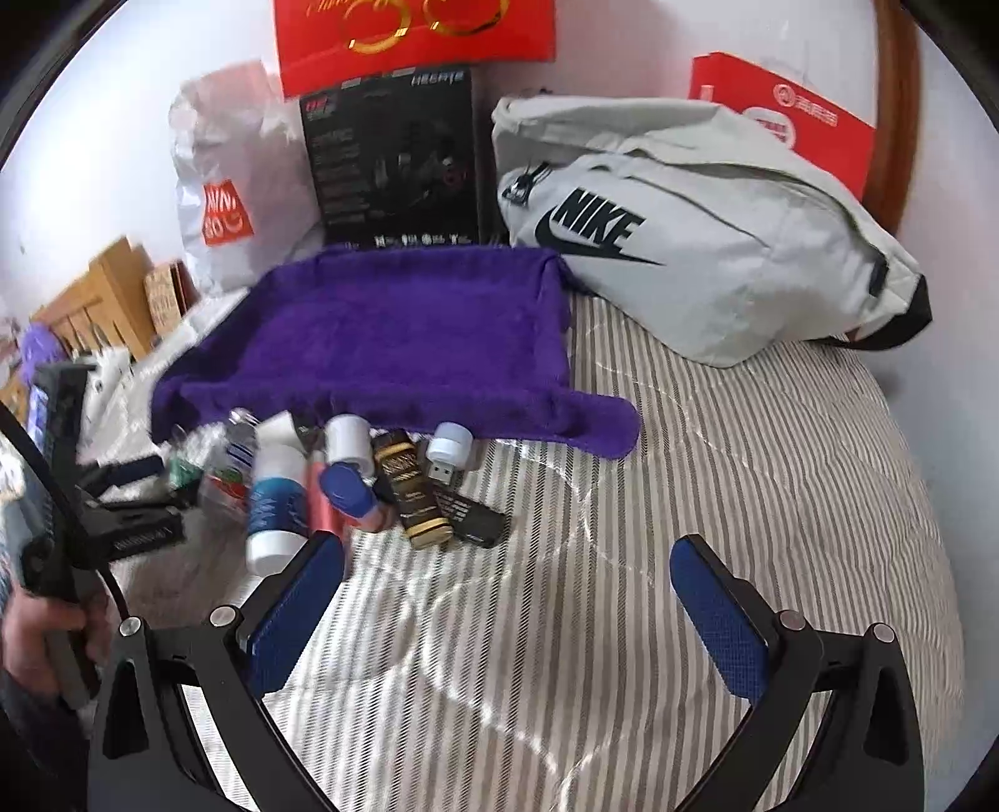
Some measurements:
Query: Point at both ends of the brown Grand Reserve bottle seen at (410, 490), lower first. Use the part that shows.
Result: (436, 546) and (386, 432)
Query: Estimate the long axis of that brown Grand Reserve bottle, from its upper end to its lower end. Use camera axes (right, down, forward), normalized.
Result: x=0.46, y=0.60, z=-0.66
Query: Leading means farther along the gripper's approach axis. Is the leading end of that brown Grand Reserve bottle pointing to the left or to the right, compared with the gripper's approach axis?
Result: To the left.
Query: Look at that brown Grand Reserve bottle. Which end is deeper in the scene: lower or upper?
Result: The upper end.
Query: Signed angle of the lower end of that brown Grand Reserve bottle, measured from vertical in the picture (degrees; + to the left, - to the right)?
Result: -24
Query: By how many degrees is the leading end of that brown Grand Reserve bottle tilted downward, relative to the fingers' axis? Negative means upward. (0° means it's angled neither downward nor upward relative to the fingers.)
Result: -30
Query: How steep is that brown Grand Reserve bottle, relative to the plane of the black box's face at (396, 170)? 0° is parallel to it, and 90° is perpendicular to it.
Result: 54 degrees.
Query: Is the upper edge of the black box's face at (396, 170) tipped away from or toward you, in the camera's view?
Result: Toward me.
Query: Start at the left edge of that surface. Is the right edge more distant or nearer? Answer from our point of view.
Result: Nearer.
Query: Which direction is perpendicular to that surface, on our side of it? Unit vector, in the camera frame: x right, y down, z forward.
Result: x=-0.14, y=0.73, z=-0.67
